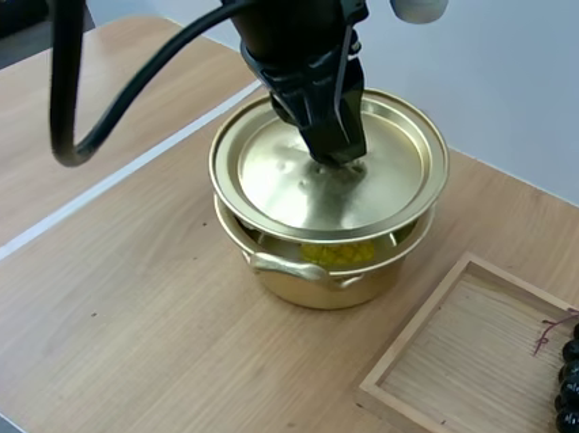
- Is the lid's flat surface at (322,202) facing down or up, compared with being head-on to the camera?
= up
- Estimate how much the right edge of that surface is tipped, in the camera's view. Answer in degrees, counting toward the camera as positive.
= 1
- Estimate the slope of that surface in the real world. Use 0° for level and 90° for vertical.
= 6 degrees
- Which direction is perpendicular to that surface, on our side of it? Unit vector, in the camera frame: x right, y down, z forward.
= [-0.07, -0.65, -0.76]
